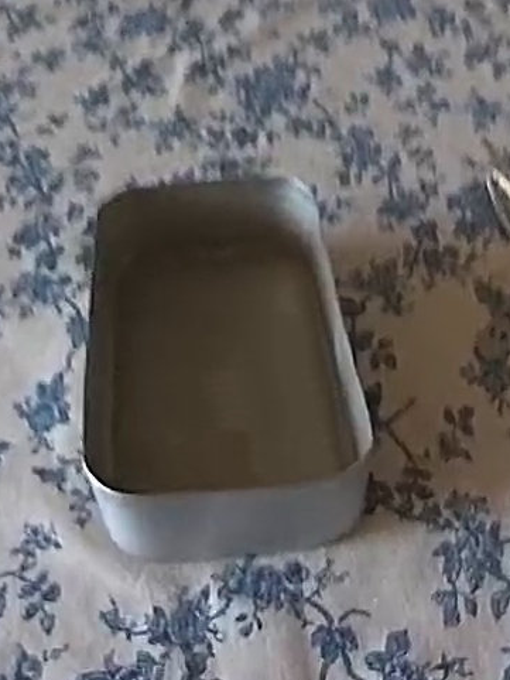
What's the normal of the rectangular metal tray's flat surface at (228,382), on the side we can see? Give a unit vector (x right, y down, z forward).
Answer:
(-0.04, -0.67, -0.74)
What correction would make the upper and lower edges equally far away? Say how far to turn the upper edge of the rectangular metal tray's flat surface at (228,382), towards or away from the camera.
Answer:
turn it towards the camera by 40°
